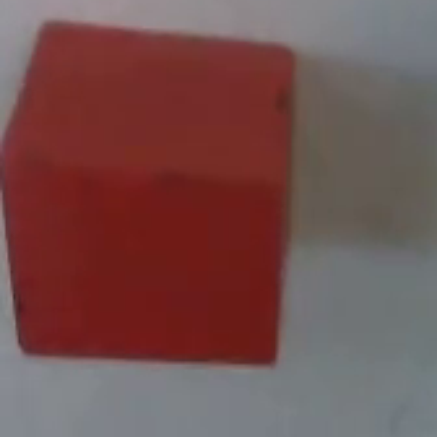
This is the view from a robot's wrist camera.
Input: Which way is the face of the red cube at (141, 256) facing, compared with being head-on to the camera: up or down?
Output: down
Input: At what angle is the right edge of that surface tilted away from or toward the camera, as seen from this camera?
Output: toward the camera by 7°
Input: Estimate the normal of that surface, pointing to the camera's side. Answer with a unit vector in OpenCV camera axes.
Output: [-0.07, 0.58, -0.81]
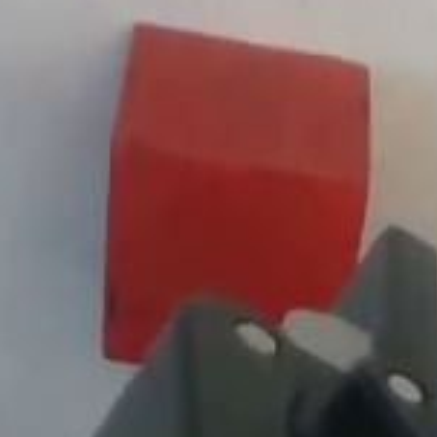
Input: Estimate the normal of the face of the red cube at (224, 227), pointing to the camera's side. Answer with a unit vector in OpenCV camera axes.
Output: [-0.04, 0.46, -0.89]
